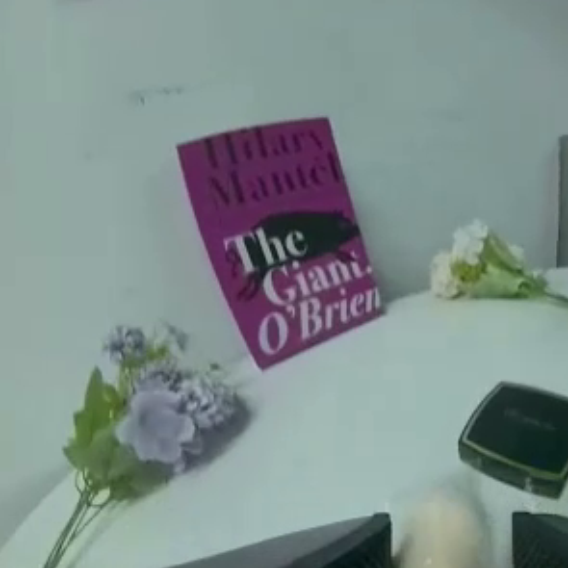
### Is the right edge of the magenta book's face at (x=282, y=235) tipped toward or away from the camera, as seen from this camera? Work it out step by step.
Normal (right, down, forward): x=0.14, y=-0.05, z=-0.99
Result: Away.

